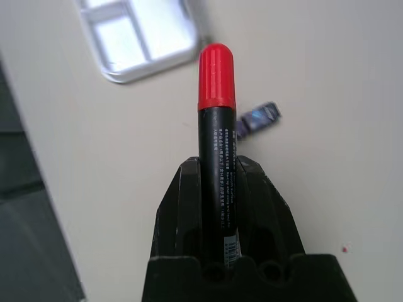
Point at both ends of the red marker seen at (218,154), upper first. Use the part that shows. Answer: (213,43) and (222,266)
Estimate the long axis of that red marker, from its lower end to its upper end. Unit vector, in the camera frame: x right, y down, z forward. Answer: (-0.03, -0.99, 0.11)
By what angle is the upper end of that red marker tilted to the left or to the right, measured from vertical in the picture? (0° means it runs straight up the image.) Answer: to the left by 2°
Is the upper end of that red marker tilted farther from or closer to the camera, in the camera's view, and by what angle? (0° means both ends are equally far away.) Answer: farther from the camera by 6°
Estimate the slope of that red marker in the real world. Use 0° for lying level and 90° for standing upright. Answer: 1°
